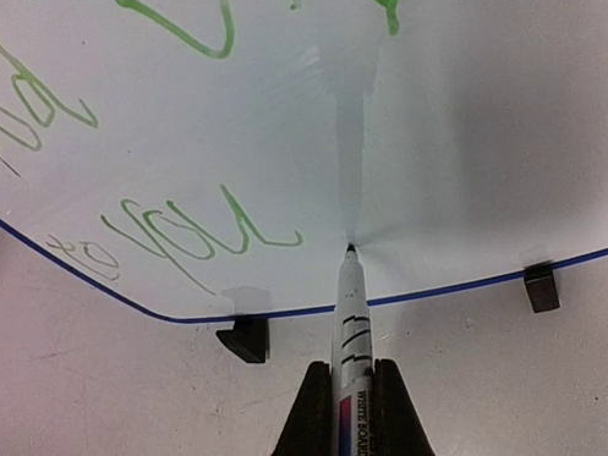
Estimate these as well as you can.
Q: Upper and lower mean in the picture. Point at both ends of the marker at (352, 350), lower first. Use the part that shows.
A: (353, 455) and (351, 245)
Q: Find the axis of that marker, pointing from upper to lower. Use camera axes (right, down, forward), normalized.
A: [-0.10, 0.44, -0.89]
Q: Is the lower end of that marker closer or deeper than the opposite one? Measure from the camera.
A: Closer.
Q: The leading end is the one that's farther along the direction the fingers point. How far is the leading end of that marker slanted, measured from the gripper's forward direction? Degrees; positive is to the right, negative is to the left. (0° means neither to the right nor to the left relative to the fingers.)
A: -1
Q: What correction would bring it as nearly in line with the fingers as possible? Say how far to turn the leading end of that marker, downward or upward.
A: Turn it 9 degrees upward.
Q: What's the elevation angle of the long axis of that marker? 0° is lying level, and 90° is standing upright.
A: 43 degrees.
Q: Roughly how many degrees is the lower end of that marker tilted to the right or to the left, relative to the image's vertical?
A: 1 degree to the right.
